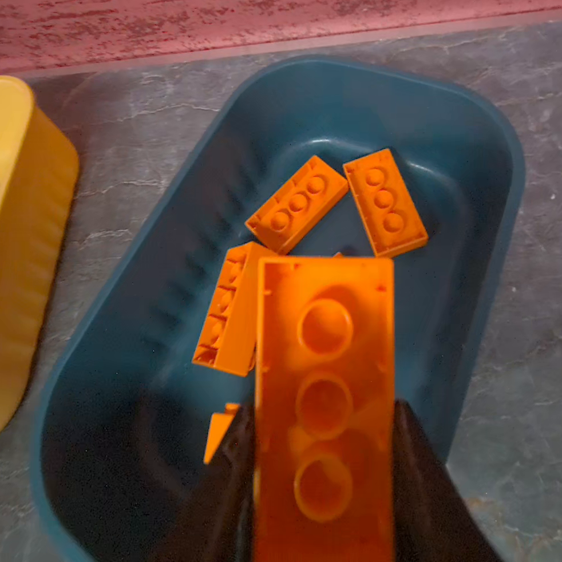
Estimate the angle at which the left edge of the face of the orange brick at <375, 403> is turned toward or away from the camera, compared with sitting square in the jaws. toward by 3°
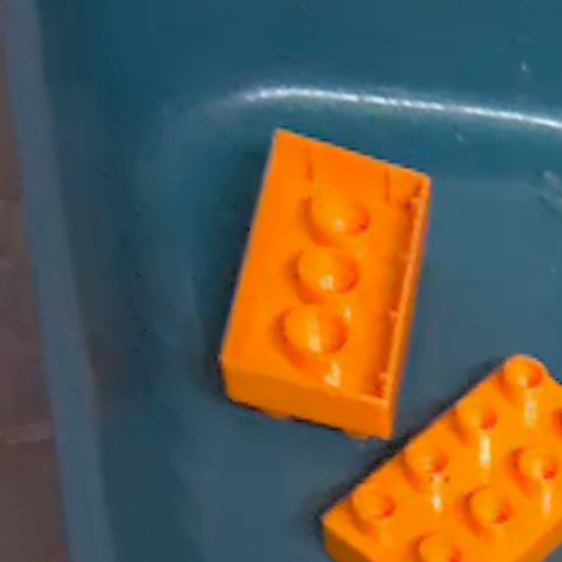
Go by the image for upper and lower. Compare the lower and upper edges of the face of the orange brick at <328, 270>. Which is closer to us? lower
